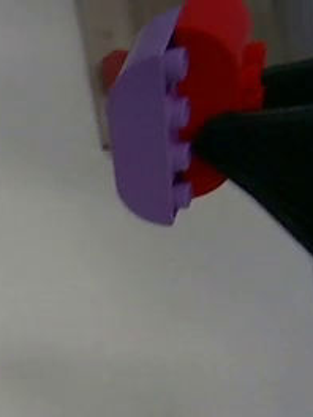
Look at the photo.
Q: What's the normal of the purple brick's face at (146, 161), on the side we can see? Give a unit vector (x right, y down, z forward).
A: x=-0.05, y=0.63, z=-0.77
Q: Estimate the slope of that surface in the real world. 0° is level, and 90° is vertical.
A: 78 degrees
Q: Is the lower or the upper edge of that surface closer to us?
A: upper
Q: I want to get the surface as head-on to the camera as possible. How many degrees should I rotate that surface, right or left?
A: turn it right by 4 degrees
